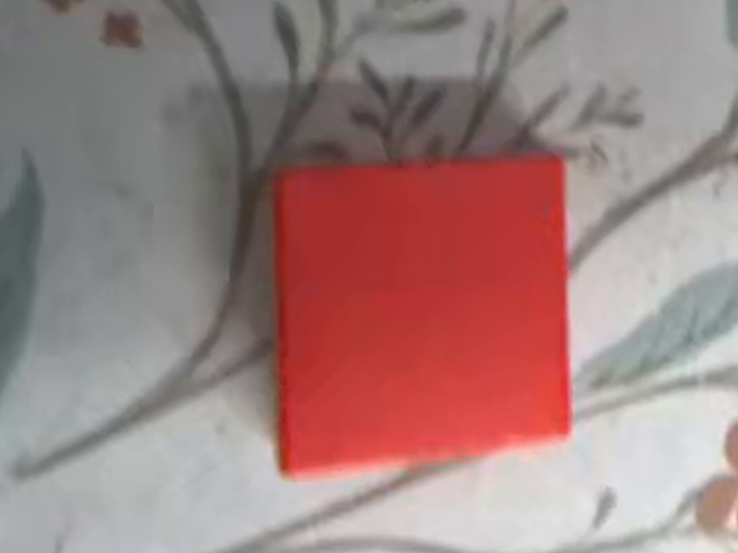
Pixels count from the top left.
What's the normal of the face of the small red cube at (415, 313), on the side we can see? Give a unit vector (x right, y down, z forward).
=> (0.09, 0.11, -0.99)
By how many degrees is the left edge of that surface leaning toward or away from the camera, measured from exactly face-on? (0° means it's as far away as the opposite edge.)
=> Toward the camera by 7°.
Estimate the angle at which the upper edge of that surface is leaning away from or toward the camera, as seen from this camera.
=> Toward the camera by 7°.
